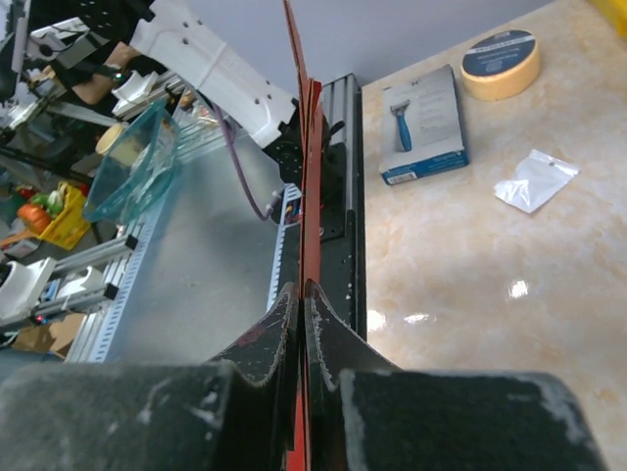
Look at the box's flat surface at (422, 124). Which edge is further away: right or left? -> left
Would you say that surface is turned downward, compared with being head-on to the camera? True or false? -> false
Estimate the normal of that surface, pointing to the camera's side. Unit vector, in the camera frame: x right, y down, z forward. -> (-0.49, -0.54, -0.68)
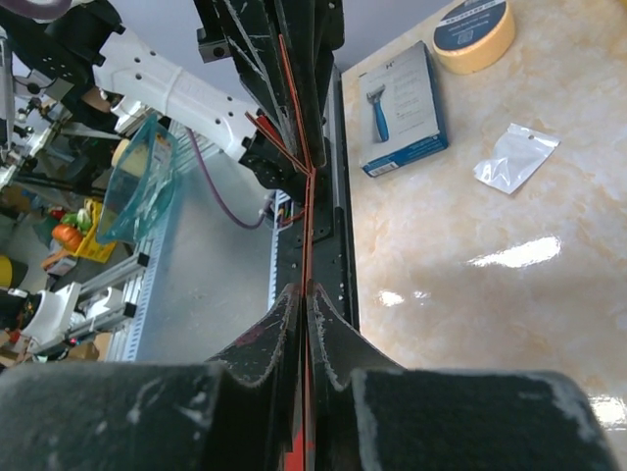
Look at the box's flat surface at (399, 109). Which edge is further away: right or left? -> left
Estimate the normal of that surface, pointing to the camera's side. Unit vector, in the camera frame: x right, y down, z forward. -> (-0.61, -0.43, -0.67)
